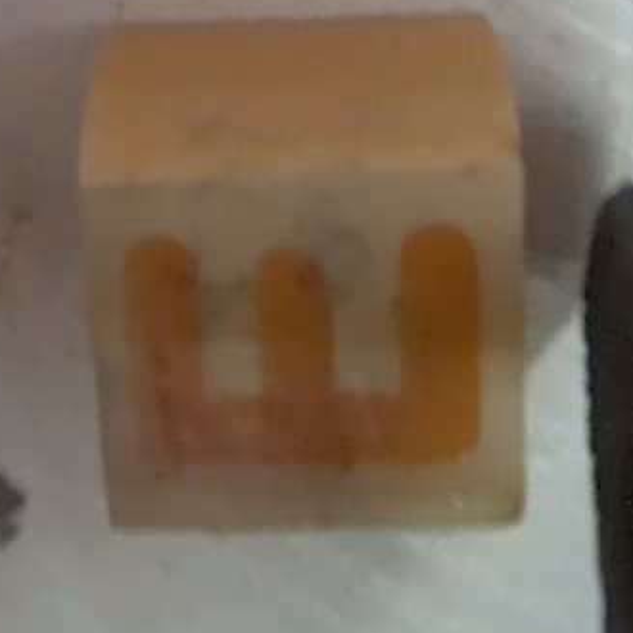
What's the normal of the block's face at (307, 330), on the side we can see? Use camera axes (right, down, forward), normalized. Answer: [0.07, 0.63, -0.78]
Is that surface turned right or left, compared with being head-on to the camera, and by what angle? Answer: 5° right.
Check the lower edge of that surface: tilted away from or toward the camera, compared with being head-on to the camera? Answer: Away.
